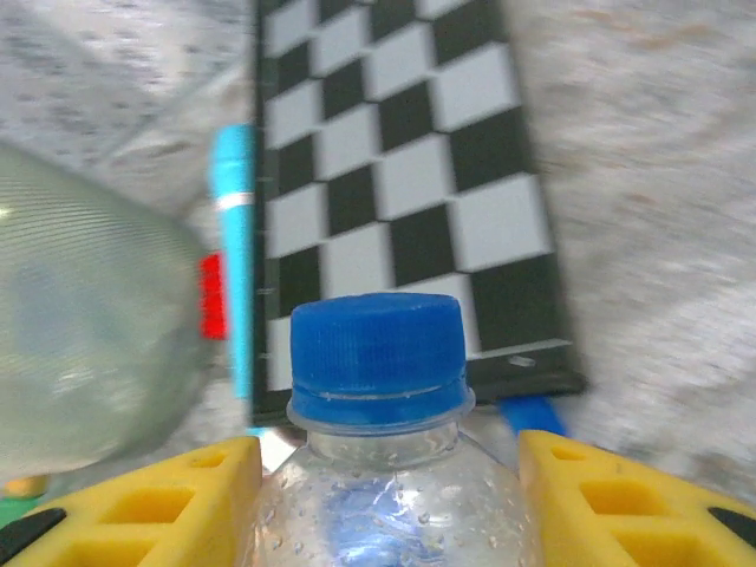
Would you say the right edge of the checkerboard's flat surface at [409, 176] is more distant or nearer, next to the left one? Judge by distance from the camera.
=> Nearer
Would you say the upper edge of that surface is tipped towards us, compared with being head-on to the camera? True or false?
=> False
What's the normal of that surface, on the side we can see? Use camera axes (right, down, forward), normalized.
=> [-0.51, -0.24, -0.83]
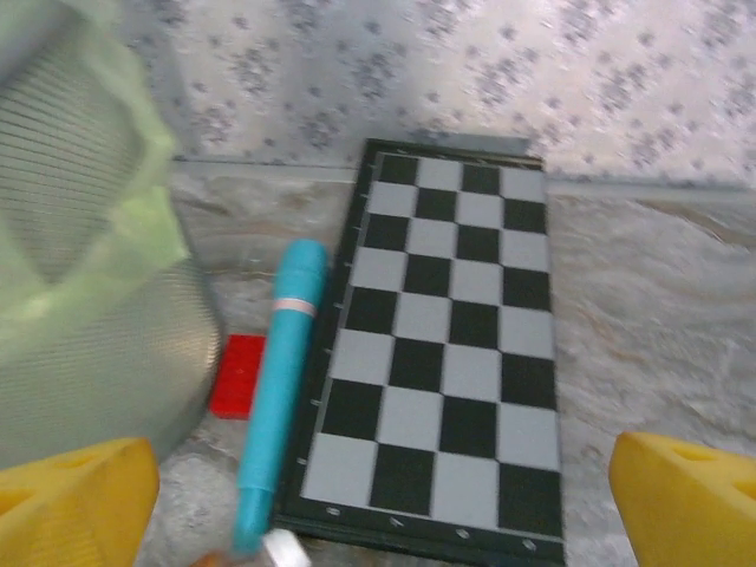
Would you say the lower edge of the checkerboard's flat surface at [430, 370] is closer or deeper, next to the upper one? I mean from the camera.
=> Closer
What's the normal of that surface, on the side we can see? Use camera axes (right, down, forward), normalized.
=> [0.00, -0.55, -0.83]
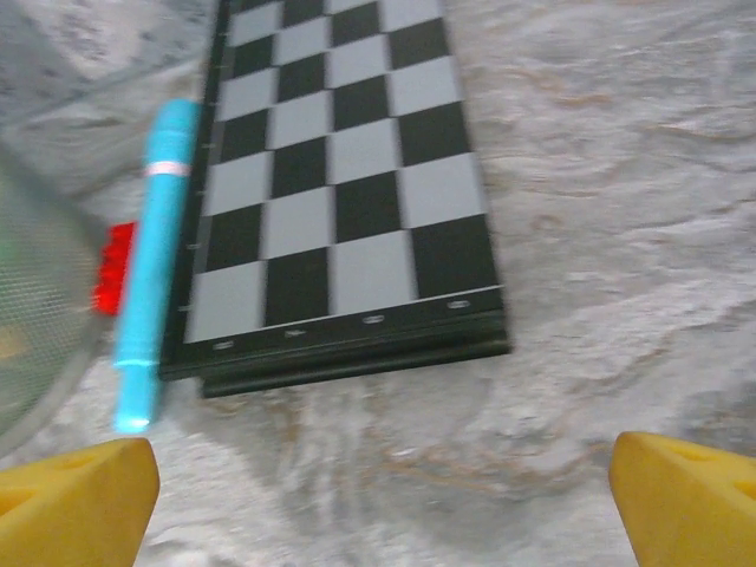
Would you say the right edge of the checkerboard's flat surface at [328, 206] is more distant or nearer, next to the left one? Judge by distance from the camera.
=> Nearer
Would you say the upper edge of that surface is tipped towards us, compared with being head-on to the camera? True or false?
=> False
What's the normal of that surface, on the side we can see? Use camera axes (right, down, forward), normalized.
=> [-0.28, -0.43, -0.86]
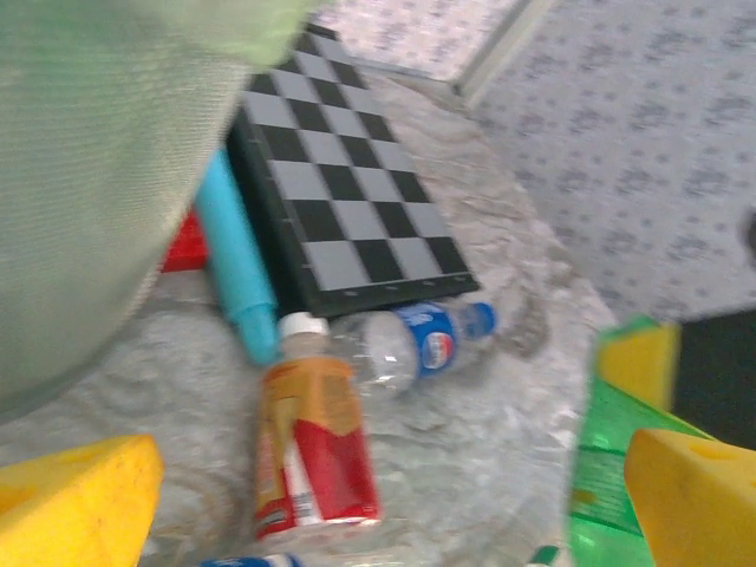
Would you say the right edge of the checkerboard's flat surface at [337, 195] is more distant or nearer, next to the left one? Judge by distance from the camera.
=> More distant
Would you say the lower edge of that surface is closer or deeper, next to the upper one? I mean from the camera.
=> Closer
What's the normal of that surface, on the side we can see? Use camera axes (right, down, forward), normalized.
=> [0.50, -0.53, -0.68]
